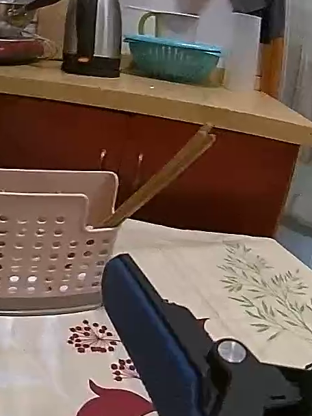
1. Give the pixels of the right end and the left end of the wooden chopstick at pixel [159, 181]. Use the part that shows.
[214, 129] and [102, 230]
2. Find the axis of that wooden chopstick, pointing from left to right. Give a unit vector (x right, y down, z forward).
[0.72, -0.57, -0.40]
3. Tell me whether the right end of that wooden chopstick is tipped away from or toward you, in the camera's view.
toward me
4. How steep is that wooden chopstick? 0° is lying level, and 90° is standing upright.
54 deg
